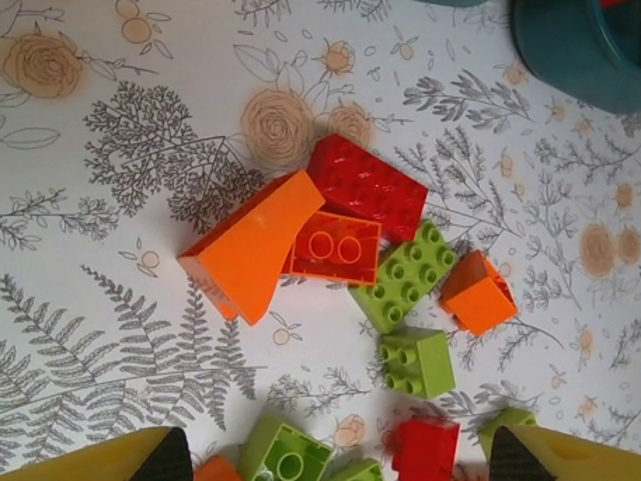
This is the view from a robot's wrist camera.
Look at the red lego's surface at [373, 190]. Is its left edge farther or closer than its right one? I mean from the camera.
Closer.
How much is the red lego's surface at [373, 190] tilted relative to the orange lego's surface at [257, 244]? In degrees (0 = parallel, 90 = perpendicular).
1°.
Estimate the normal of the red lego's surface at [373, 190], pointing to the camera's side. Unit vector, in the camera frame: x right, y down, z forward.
x=0.48, y=-0.06, z=-0.87
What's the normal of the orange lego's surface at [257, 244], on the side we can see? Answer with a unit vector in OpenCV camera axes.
x=0.46, y=-0.07, z=-0.88
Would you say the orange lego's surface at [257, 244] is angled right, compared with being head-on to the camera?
Yep.
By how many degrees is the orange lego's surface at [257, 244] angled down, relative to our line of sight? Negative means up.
-4
